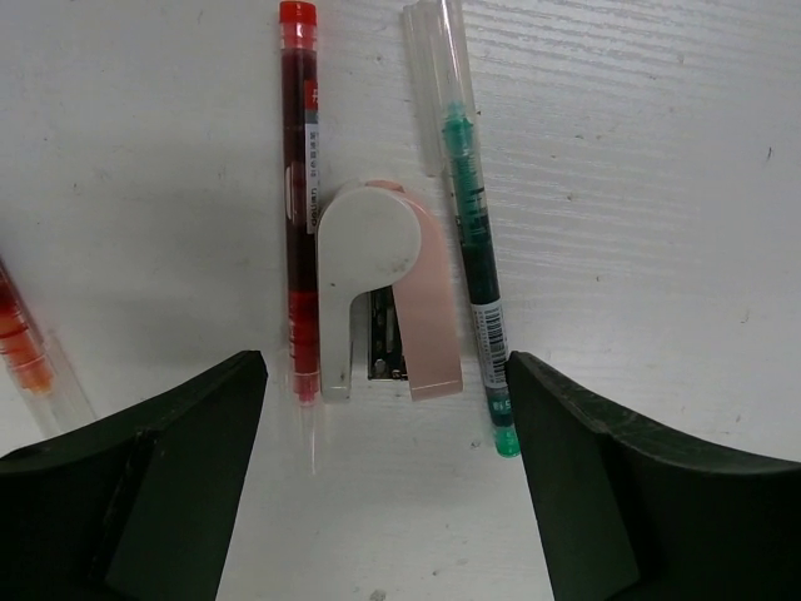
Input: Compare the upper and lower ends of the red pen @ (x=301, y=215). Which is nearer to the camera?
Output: The upper end
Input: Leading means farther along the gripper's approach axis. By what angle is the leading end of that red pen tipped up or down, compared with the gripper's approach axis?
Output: Up by 58°
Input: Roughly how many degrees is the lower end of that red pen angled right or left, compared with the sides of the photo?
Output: Right by 1°
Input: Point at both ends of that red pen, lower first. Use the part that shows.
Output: (x=305, y=402) and (x=298, y=2)
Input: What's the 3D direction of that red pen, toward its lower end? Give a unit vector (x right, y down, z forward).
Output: [-0.04, 0.95, 0.31]
